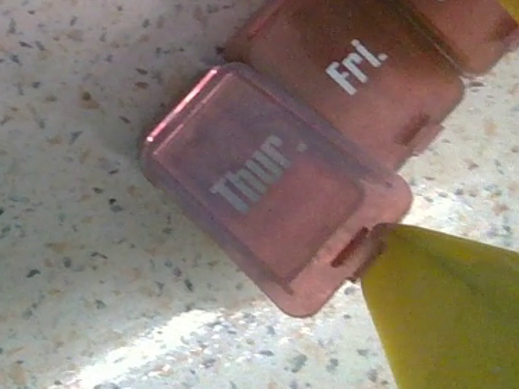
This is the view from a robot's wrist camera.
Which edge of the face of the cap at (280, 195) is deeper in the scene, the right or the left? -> the right edge
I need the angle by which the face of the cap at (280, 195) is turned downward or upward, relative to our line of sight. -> 11 degrees downward
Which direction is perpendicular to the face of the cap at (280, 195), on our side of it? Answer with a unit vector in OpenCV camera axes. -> [0.18, 0.18, -0.97]
